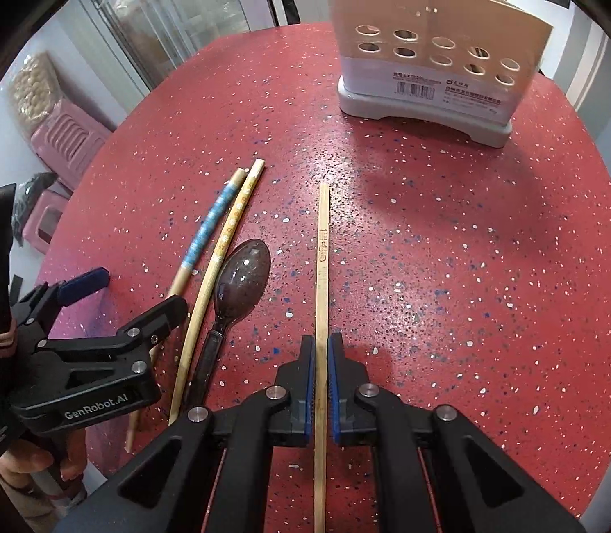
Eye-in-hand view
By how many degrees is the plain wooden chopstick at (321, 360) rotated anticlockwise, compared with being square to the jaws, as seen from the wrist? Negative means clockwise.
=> -1
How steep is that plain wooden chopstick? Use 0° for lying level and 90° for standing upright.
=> 0 deg
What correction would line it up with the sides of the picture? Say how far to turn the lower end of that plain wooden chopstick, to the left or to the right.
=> turn it to the right by 1 deg
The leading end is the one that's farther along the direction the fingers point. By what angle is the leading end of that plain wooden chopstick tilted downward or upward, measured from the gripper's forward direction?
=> upward by 58 deg
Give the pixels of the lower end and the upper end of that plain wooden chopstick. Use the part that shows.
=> (319, 532) and (322, 182)
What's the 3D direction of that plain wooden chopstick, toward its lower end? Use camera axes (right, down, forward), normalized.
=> x=-0.03, y=0.94, z=-0.34
